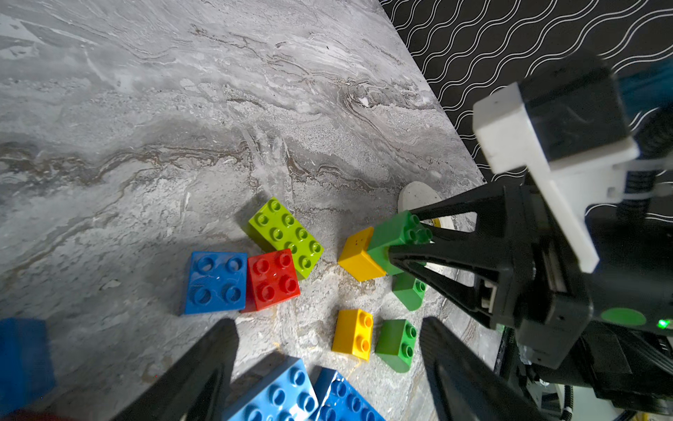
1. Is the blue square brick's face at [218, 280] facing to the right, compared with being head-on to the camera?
Yes
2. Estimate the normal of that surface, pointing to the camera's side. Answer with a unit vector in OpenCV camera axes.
x=0.59, y=-0.32, z=-0.74
